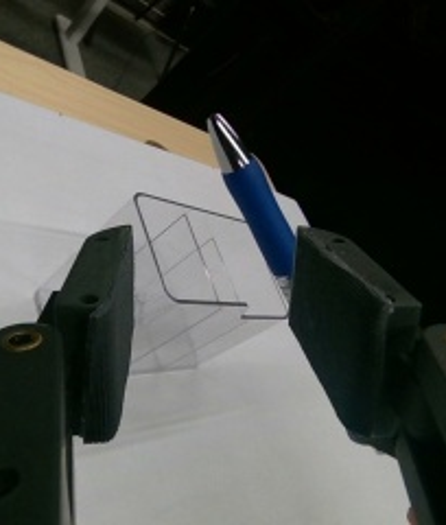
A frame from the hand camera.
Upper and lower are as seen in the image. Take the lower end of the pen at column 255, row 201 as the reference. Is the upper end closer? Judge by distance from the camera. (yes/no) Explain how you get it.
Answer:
Ends: upper column 214, row 113; lower column 294, row 286
Axis, lower to upper (right, down, forward): x=-0.42, y=-0.82, z=-0.39
Result: Yes.
